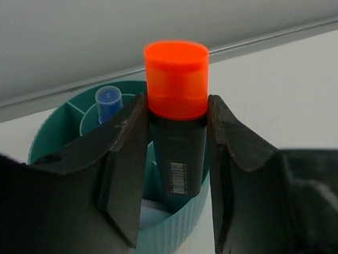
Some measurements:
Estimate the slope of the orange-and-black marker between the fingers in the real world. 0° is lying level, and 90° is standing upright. 79 deg.
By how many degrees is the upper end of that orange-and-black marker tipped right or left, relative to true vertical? 3 deg left.
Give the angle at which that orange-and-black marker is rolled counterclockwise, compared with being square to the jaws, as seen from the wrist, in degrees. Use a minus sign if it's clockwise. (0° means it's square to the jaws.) 1
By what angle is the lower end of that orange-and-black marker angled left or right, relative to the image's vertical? 3 deg right.
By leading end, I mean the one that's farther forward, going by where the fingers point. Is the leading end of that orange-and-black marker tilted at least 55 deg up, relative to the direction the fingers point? Yes.
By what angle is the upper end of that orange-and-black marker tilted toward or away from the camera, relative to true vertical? 11 deg away.
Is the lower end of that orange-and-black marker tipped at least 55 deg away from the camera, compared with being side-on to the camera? No.
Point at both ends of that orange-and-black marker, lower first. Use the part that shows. (x=181, y=197) and (x=173, y=40)
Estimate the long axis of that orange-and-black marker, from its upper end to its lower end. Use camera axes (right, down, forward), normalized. (0.06, 0.77, 0.64)
